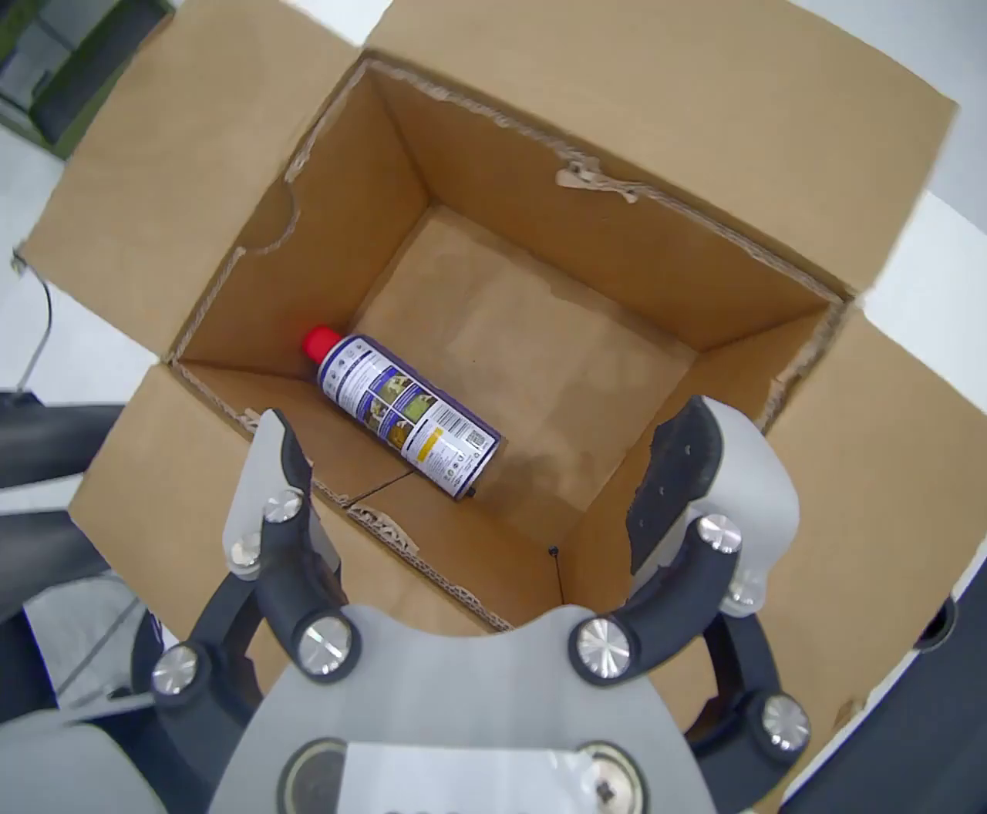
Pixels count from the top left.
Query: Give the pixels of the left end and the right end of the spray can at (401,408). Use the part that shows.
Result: (310,335) and (486,477)
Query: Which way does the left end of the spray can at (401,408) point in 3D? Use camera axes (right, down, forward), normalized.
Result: [-0.79, -0.61, 0.11]
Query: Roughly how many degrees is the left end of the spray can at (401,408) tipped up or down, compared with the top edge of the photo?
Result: 39° up
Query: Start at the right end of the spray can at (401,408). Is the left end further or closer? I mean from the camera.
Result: further
